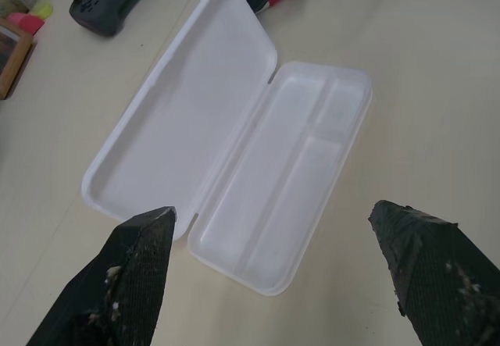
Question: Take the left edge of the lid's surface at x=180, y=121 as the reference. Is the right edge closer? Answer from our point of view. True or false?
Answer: False.

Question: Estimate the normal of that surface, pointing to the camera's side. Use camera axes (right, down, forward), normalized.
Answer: [0.71, 0.18, -0.68]

